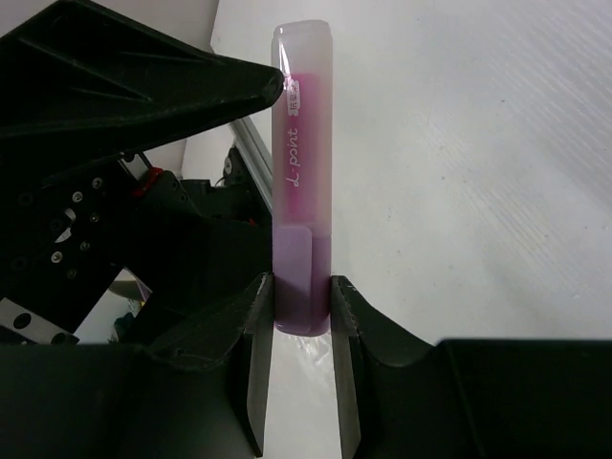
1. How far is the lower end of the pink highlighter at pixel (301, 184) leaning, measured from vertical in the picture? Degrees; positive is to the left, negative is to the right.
0
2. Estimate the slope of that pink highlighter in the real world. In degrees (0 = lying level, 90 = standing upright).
5 degrees
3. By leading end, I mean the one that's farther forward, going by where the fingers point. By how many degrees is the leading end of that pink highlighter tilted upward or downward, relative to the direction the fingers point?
upward by 46 degrees
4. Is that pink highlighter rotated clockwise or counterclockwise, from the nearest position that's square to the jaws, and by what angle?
clockwise by 1 degree
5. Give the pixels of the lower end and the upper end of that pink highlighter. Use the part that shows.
(300, 335) and (302, 20)
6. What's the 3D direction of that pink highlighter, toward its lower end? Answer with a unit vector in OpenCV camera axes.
(-0.01, 1.00, 0.10)
